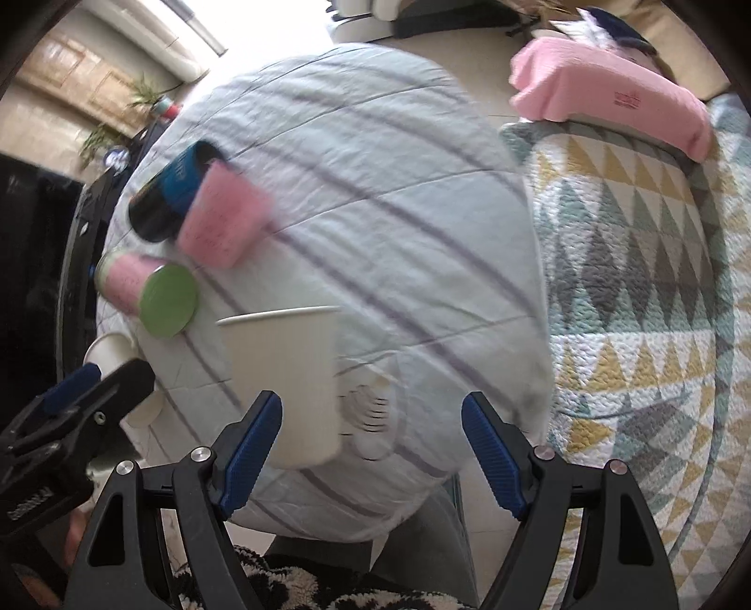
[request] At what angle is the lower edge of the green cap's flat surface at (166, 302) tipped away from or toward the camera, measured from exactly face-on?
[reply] away from the camera by 16°
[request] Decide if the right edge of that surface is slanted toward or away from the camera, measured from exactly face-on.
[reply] away from the camera
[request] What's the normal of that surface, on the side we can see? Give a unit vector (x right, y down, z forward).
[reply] [0.92, 0.26, -0.30]
